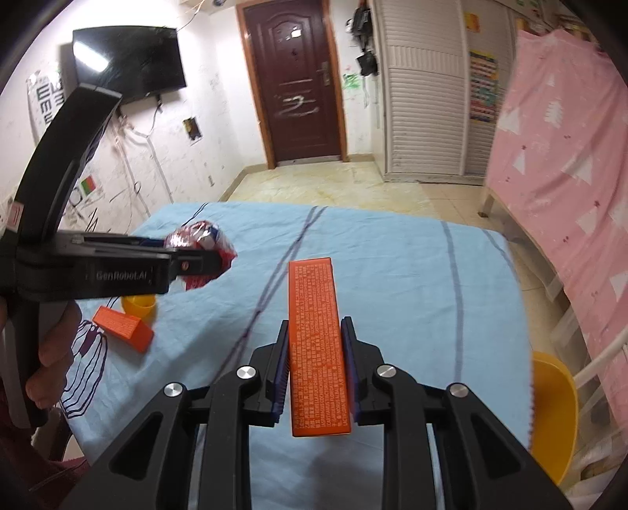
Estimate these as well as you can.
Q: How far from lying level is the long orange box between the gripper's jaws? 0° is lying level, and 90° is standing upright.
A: 6 degrees.
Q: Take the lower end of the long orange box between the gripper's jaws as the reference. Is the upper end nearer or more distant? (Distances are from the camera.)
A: More distant.
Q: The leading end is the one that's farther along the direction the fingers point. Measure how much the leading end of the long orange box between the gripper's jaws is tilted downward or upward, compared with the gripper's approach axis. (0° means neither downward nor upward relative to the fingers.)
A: Up by 34 degrees.
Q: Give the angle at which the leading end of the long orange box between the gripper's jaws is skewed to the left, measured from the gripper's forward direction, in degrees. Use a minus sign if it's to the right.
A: 4
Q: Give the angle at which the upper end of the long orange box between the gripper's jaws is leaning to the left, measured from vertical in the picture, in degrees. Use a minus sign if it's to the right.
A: 4
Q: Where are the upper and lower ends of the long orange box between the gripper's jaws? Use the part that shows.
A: <310, 258> and <323, 436>
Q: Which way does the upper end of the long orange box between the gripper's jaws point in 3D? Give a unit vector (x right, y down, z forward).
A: x=-0.06, y=-0.72, z=0.69
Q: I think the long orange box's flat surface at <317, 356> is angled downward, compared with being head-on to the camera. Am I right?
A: No.
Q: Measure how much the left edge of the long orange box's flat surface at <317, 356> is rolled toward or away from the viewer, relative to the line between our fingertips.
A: Away by 8 degrees.
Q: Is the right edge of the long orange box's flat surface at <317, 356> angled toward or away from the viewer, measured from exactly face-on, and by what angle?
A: Toward by 8 degrees.
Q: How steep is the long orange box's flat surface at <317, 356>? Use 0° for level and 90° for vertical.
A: 6 degrees.
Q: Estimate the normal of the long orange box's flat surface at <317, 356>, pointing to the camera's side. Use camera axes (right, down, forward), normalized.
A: x=-0.14, y=-0.69, z=-0.71
